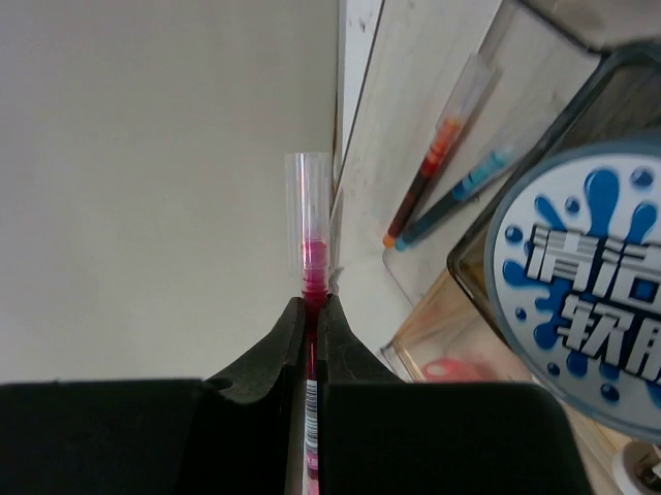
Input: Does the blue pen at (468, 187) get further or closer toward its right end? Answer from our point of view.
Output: Closer.
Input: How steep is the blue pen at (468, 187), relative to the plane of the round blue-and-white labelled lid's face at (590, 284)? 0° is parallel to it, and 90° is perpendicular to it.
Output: 3°.
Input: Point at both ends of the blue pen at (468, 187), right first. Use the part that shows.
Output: (551, 116) and (396, 249)
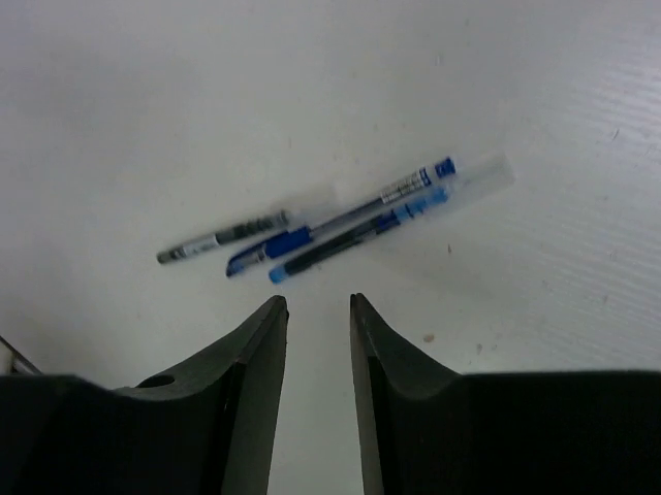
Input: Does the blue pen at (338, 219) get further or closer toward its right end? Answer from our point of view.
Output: Closer.
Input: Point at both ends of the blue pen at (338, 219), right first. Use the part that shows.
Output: (455, 166) and (224, 270)
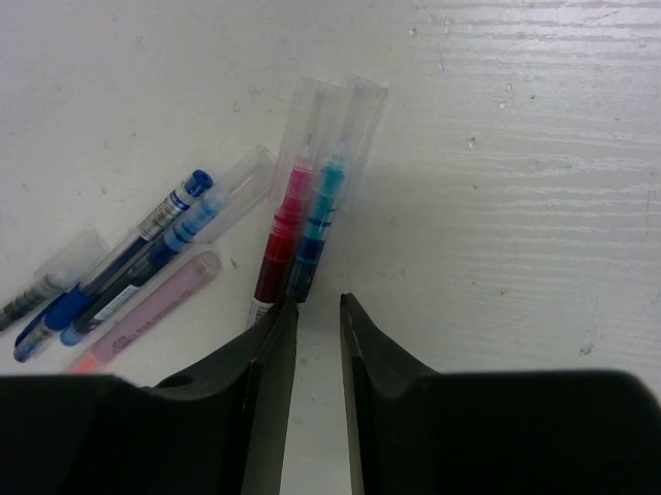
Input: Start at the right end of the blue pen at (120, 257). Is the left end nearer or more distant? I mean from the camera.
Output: More distant.
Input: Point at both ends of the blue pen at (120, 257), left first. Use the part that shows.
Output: (16, 359) and (206, 173)
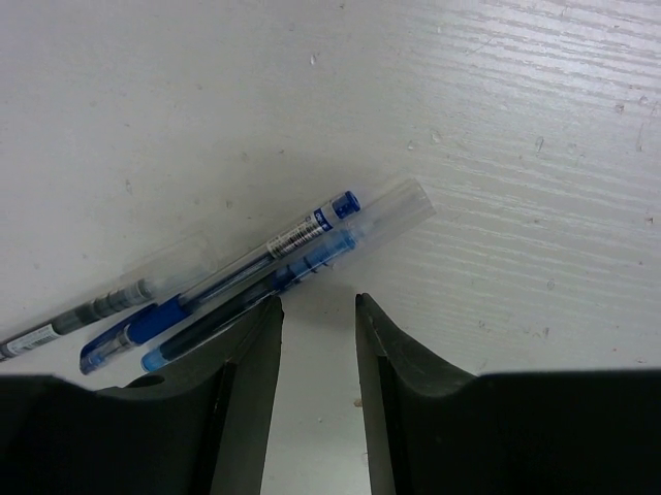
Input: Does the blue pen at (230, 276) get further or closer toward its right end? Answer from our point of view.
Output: Closer.
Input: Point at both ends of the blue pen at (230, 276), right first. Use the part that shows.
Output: (357, 200) and (79, 367)
